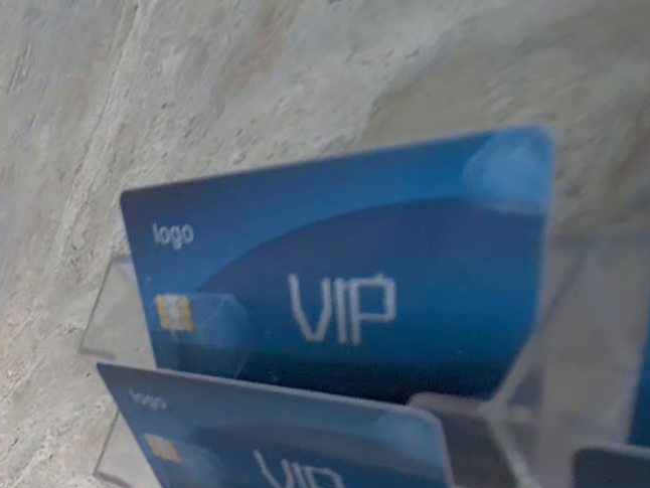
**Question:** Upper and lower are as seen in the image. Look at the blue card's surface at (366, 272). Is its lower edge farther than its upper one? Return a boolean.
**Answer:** true

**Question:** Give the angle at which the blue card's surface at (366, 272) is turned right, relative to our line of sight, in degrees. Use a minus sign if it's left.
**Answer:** -40

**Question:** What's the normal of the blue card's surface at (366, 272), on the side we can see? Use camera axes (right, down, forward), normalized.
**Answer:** x=-0.61, y=0.37, z=-0.70

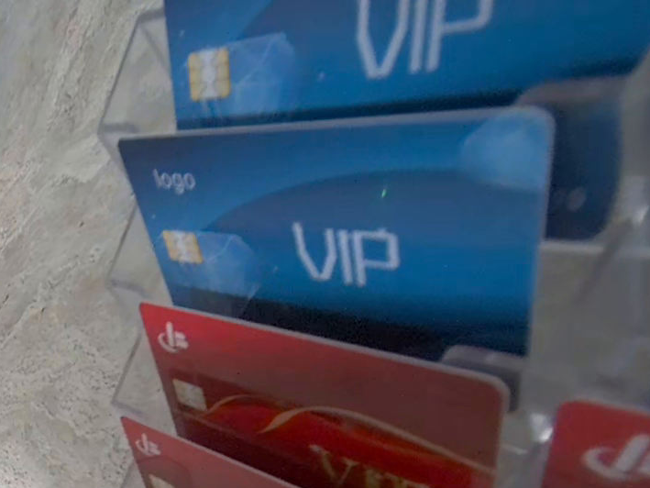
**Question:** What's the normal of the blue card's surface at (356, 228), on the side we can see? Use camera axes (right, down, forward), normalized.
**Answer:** x=-0.55, y=0.56, z=-0.62

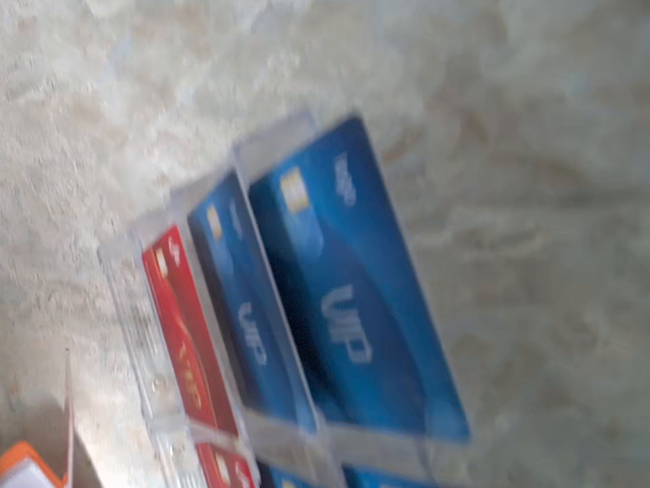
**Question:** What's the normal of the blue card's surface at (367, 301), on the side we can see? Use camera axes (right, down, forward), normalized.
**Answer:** x=-0.62, y=0.11, z=-0.77

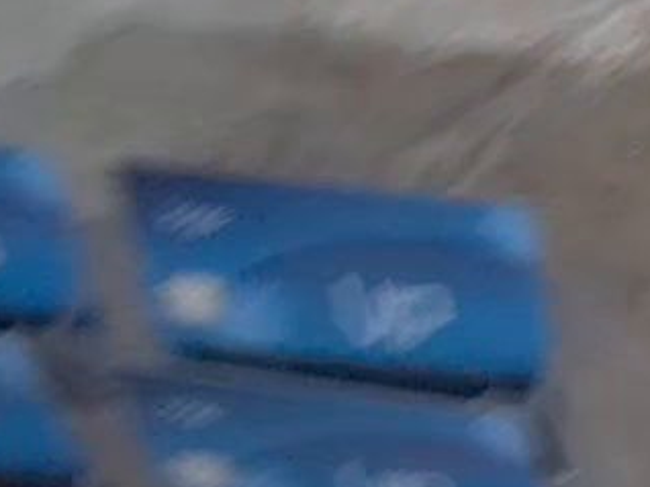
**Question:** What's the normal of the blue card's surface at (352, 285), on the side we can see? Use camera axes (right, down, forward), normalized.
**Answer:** x=-0.58, y=0.42, z=-0.70

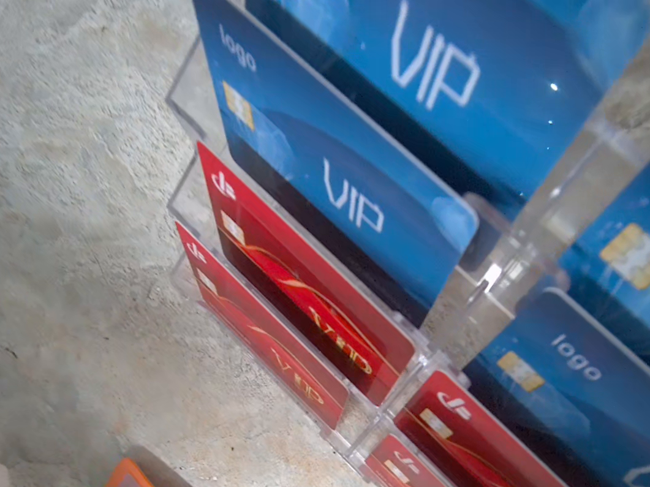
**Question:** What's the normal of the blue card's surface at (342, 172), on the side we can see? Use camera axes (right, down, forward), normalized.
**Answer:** x=-0.70, y=0.58, z=-0.42

